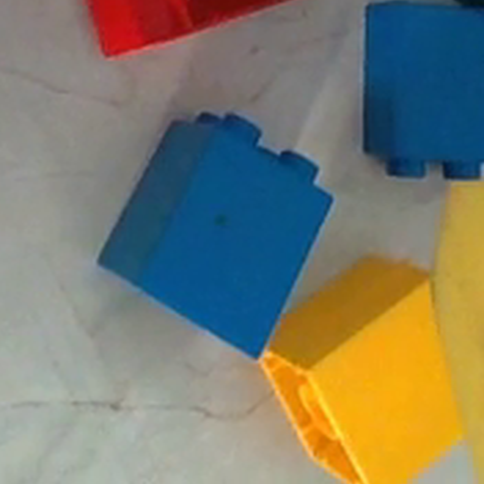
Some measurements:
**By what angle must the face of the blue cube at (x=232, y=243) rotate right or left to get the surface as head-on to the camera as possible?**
turn it left by 21 deg

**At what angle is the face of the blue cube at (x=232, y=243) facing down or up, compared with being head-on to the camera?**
down by 7 deg

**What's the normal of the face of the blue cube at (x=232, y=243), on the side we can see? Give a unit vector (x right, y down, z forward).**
x=0.37, y=0.11, z=-0.92

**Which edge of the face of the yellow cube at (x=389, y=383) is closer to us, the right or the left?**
the left edge

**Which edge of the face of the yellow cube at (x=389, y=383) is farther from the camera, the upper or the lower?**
the lower edge

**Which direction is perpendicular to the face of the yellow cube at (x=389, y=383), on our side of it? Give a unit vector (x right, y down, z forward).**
x=0.35, y=0.11, z=-0.93

